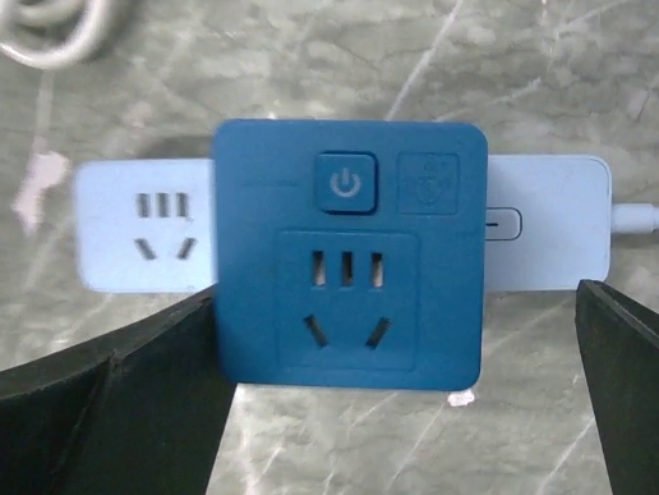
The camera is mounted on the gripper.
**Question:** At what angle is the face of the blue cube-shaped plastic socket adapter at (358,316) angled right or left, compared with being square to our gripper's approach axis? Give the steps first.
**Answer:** Normal (right, down, forward): x=-0.22, y=0.16, z=-0.96
Fingers: x=0.12, y=-0.79, z=0.60
Result: 2 degrees left

